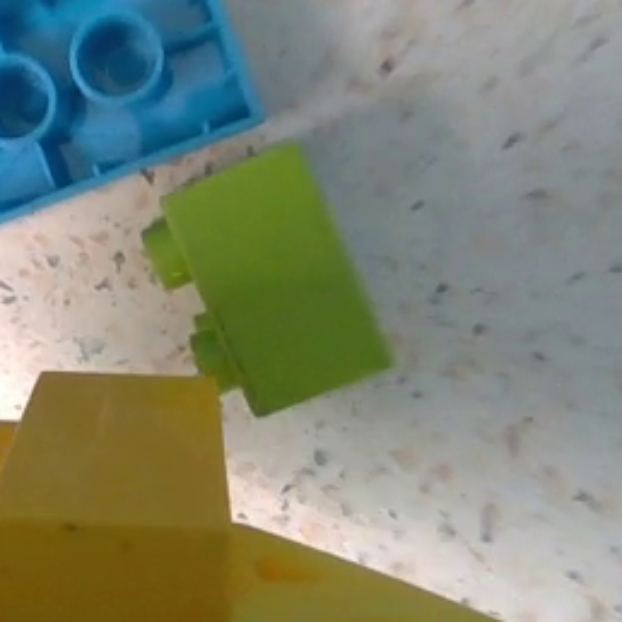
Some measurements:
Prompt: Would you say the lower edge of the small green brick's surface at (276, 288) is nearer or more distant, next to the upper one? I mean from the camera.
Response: More distant

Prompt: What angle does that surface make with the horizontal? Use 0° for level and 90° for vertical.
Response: 1 degree

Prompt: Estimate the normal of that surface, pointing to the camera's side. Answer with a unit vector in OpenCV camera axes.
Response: [0.08, 0.17, -0.98]

